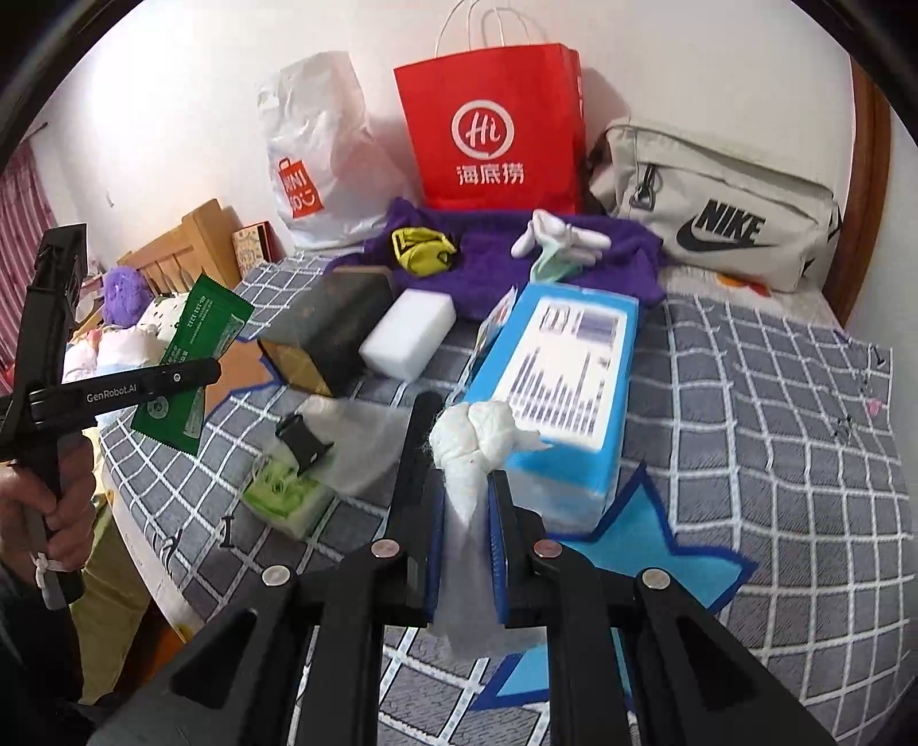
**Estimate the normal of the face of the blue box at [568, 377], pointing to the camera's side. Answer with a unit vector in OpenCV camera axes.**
(-0.17, -0.68, -0.71)

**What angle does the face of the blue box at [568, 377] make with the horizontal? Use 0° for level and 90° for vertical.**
2 deg

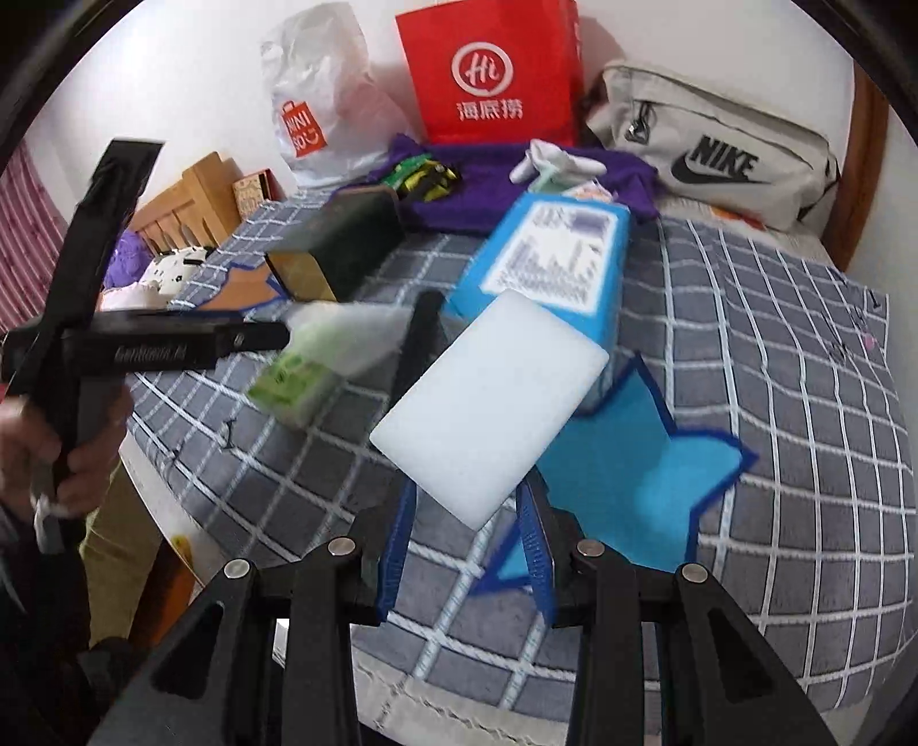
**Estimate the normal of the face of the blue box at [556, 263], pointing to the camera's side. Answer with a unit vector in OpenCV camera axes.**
(-0.18, -0.58, -0.79)

